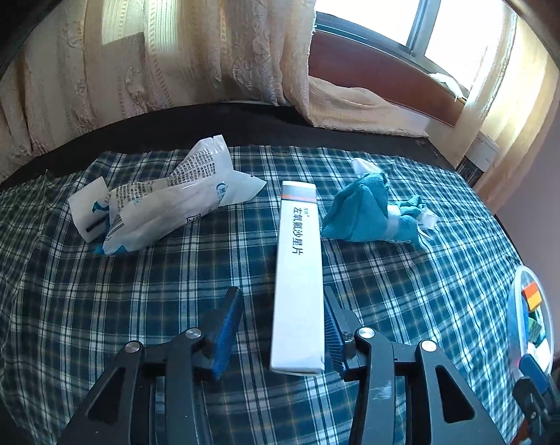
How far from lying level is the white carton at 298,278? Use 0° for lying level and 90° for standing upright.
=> 3 degrees.
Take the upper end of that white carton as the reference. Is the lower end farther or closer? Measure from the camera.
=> Closer.
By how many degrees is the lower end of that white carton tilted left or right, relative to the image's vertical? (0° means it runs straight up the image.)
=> 1 degree left.
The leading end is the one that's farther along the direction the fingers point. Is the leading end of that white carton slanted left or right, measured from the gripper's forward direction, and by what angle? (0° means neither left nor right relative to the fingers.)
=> 4 degrees right.
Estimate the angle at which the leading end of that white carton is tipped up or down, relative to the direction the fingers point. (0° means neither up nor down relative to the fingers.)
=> 35 degrees up.
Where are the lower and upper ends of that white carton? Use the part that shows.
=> 296,375 and 298,180
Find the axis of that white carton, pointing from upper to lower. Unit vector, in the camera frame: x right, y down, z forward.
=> [-0.06, 0.73, -0.68]
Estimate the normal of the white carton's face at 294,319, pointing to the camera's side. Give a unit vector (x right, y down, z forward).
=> [0.09, -0.72, -0.69]
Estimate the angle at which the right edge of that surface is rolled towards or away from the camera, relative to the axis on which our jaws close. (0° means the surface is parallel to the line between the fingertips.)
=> 4 degrees away.
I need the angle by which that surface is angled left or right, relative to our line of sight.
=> 9 degrees right.
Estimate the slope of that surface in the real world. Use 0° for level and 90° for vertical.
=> 8 degrees.
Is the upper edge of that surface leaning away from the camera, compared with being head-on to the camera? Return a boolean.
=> True
